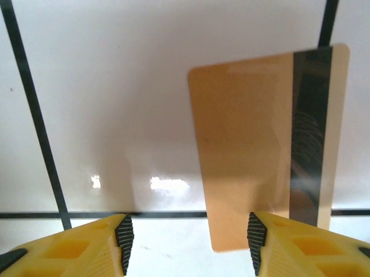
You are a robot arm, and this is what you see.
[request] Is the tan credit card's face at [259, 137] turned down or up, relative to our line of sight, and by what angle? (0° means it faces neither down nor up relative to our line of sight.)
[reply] Down by 23°.
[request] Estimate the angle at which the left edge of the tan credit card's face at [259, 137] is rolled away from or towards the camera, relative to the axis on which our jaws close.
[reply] Towards by 1°.
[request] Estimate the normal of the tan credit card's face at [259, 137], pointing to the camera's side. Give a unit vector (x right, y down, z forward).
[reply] (0.01, 0.37, -0.93)
